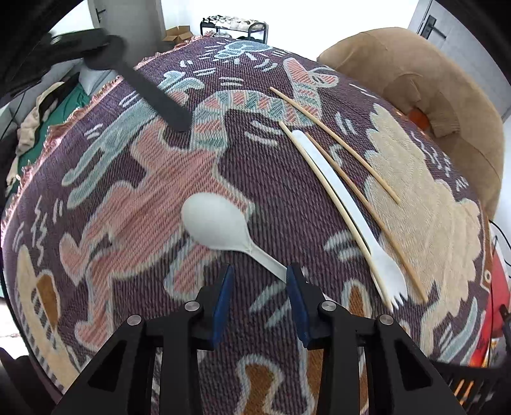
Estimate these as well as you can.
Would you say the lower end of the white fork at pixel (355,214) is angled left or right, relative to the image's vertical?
Right.
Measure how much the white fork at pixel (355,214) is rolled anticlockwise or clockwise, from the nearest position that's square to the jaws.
31 degrees anticlockwise.
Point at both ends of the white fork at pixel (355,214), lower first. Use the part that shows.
(402,306) and (294,129)
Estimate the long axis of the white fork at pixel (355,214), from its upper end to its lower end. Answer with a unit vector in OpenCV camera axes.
x=0.44, y=0.82, z=-0.36
